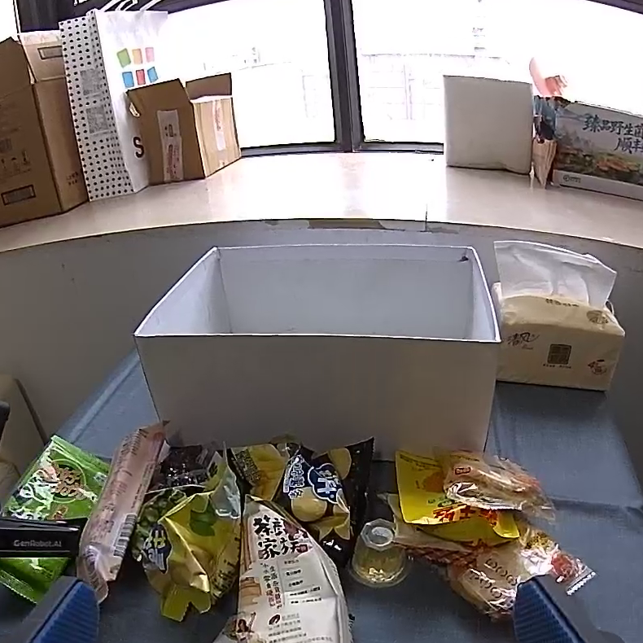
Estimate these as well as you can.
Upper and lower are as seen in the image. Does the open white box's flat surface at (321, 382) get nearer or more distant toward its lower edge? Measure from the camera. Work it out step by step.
Normal (right, down, forward): (-0.16, 0.46, -0.87)
Result: more distant
